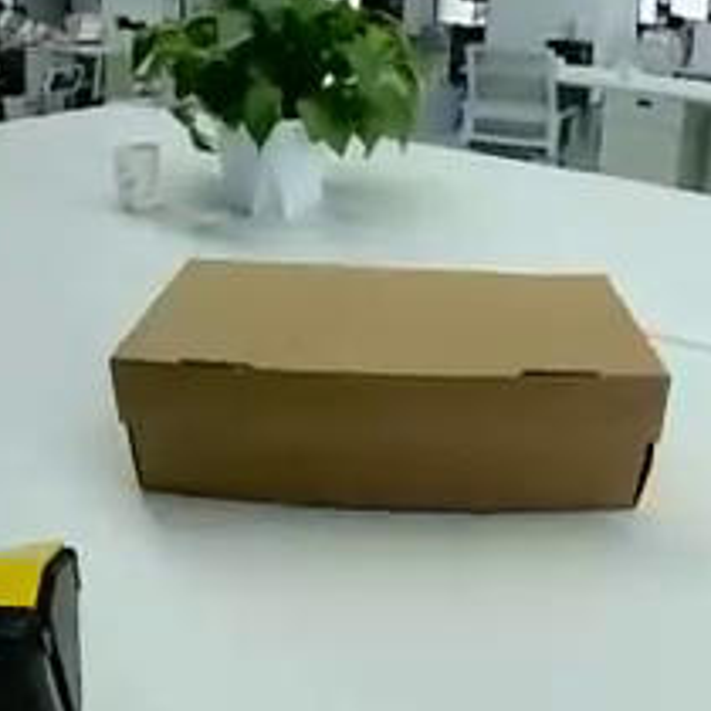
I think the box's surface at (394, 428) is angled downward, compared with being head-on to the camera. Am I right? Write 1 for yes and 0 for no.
1
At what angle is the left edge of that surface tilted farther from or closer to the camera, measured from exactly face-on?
Farther from the camera by 3°
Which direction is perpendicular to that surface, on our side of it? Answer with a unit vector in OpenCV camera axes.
x=-0.09, y=0.48, z=-0.87
